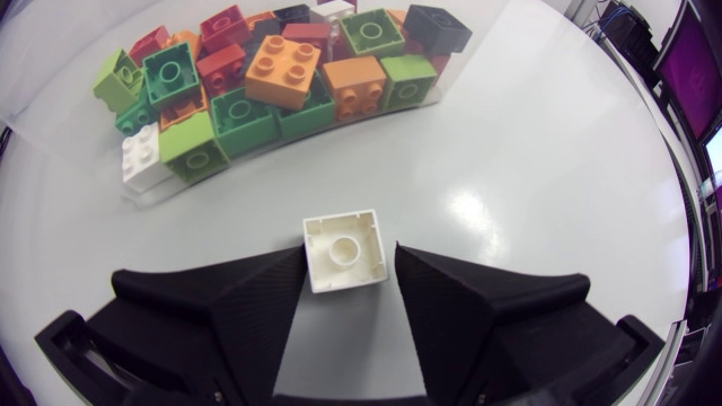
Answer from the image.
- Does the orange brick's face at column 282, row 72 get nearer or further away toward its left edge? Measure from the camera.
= nearer
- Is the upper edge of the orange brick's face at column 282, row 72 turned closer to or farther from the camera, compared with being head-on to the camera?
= closer to the camera
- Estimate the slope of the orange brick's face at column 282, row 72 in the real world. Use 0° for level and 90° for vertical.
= 88 degrees
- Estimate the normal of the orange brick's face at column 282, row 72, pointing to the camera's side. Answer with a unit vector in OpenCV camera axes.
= [0.39, 0.88, -0.26]
